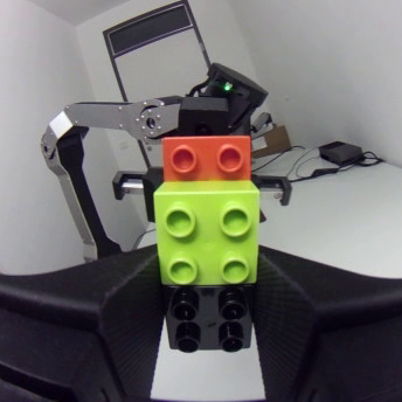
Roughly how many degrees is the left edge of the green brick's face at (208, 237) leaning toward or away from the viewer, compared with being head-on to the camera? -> 0 degrees.
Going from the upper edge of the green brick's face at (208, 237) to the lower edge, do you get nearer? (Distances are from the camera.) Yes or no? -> No.
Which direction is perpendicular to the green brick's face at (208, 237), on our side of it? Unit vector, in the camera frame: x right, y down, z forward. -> [-0.02, 0.23, -0.97]
